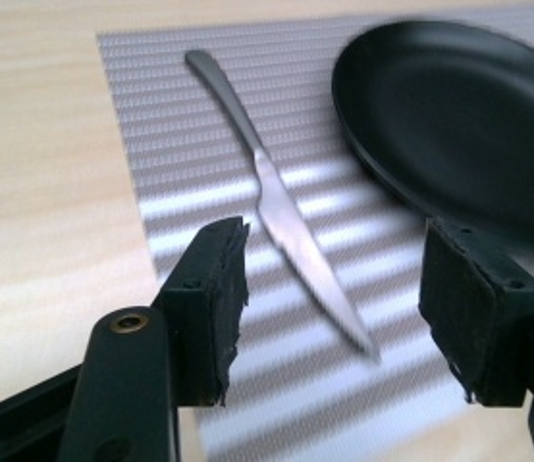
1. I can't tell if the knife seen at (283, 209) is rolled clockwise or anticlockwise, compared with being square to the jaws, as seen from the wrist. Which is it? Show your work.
Ends: upper (199, 45); lower (363, 366)
Axis, lower to upper (right, down, forward): x=-0.37, y=-0.79, z=0.48
Fingers: x=0.08, y=-0.32, z=0.95
Result: anticlockwise
